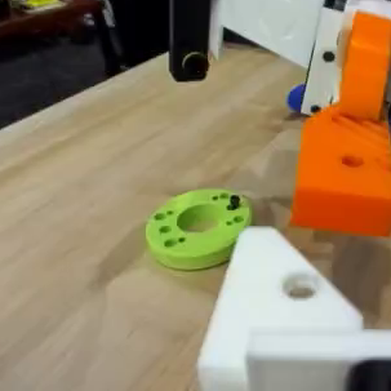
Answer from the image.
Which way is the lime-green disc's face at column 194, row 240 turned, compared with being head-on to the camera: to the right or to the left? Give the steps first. Normal (right, down, forward): [-0.20, -0.79, -0.59]
Result: Left
